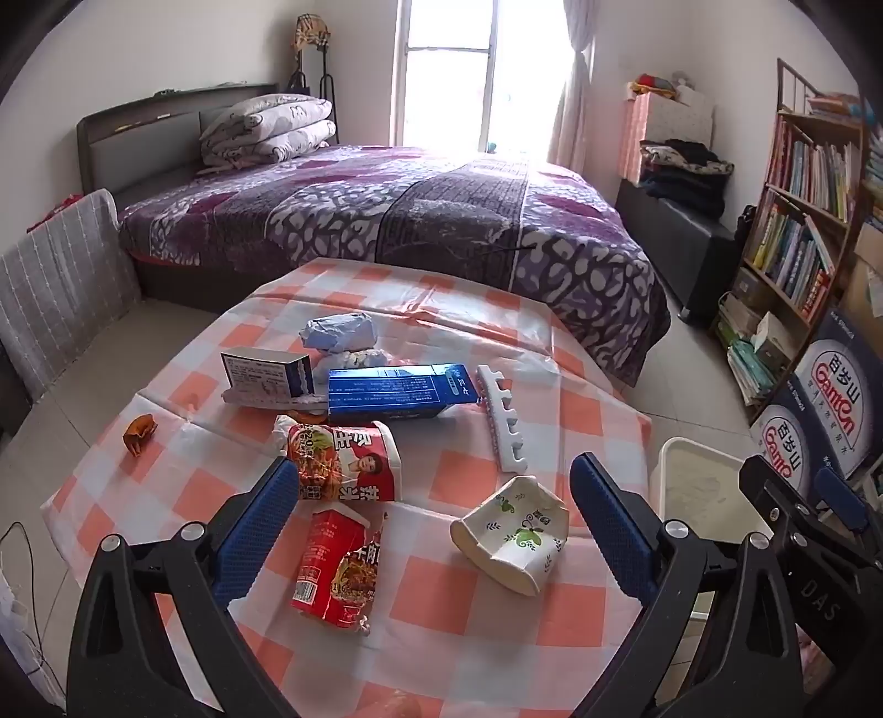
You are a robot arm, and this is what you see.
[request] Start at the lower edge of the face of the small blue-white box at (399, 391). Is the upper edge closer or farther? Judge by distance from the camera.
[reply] Farther
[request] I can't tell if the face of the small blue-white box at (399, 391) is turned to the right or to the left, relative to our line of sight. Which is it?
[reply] To the right
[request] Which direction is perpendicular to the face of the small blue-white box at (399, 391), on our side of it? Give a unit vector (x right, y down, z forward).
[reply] x=0.27, y=-0.72, z=-0.64
